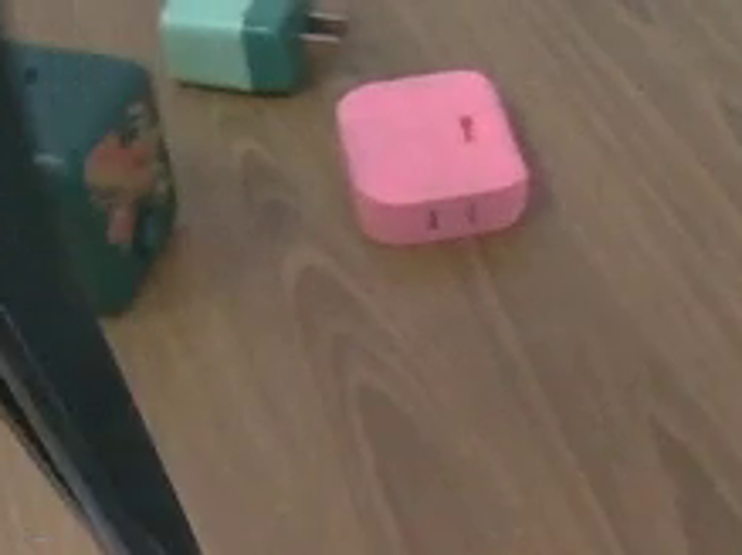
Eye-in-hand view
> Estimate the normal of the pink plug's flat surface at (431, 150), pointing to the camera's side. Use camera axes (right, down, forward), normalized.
x=-0.05, y=-0.76, z=-0.65
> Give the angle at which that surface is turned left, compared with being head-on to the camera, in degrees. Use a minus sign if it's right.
1
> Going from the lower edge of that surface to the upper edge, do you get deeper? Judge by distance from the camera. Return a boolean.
true
